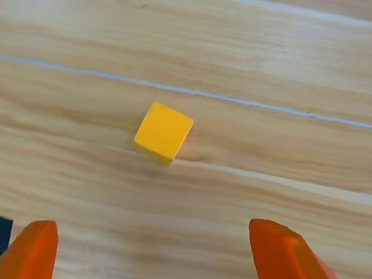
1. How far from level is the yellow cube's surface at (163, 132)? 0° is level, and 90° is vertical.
2 degrees
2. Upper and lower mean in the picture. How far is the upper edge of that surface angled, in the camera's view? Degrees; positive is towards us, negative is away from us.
-14
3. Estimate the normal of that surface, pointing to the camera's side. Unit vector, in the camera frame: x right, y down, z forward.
[0.11, -0.22, -0.97]
